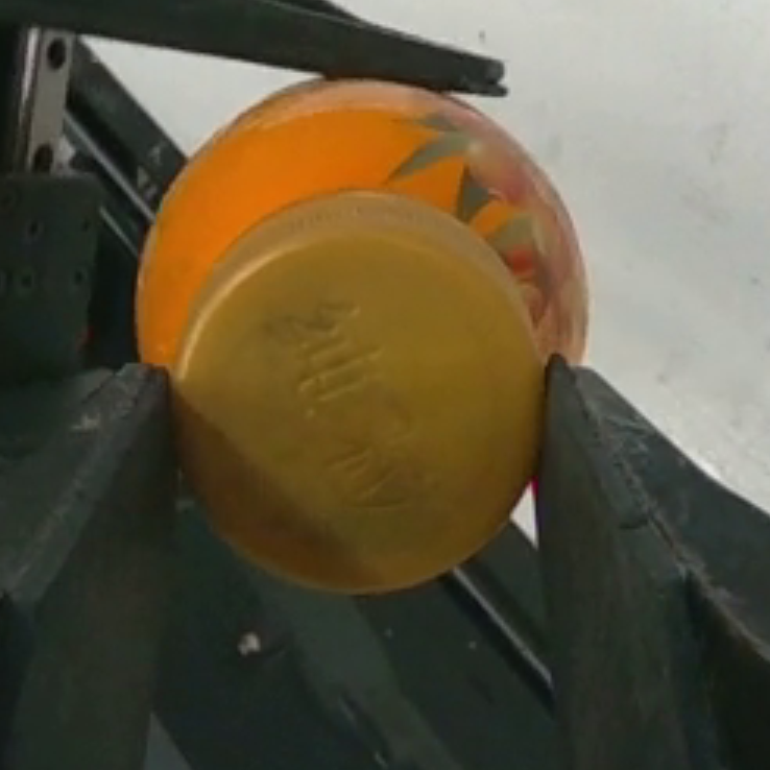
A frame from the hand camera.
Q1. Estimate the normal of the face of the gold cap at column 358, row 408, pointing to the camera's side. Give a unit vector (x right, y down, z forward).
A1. (-0.02, 0.19, -0.98)

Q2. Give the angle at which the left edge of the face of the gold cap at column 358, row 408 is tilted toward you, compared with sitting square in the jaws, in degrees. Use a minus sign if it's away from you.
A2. -2

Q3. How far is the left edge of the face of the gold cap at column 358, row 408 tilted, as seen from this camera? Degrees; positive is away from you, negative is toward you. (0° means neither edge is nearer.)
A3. 2

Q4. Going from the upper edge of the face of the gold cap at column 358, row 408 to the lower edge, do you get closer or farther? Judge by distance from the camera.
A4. farther

